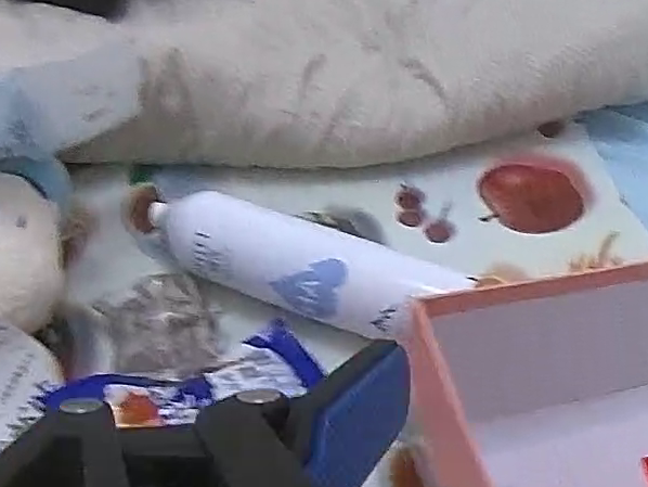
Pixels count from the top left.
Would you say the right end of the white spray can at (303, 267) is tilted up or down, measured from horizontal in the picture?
down
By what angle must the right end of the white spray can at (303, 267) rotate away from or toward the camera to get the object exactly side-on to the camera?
turn it away from the camera by 19 degrees
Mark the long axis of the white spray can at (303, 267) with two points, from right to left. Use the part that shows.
(464, 315) and (145, 213)
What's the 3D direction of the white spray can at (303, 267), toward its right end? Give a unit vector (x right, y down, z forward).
x=0.91, y=0.27, z=-0.30
